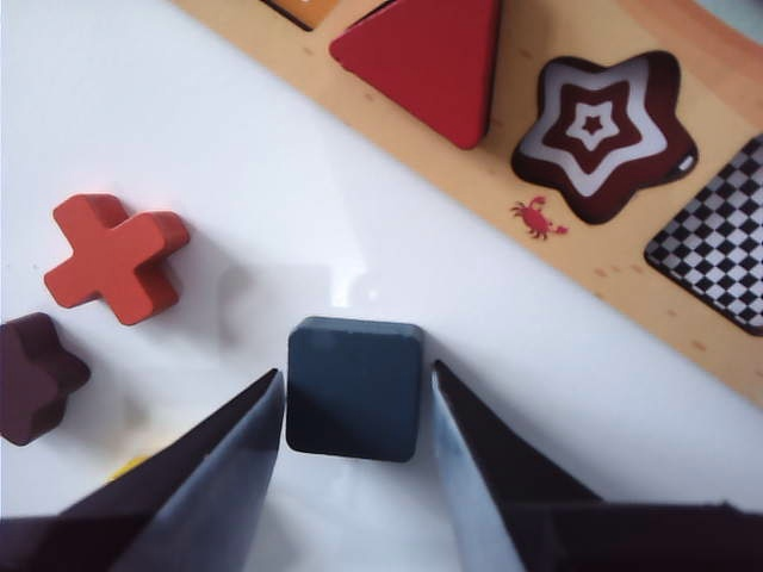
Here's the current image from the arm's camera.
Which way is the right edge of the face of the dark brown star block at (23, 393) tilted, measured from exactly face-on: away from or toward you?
toward
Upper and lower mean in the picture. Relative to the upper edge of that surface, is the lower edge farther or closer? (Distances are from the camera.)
farther
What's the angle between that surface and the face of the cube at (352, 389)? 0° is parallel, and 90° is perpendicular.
2 deg
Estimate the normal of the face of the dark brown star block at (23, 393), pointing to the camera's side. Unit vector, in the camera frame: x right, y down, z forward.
[-0.08, 0.16, -0.98]
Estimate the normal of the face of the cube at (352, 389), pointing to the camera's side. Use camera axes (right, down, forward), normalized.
[-0.12, 0.16, -0.98]
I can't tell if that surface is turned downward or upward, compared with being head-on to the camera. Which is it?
down
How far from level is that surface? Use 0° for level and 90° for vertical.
6 deg
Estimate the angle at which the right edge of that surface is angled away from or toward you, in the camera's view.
toward by 10 deg
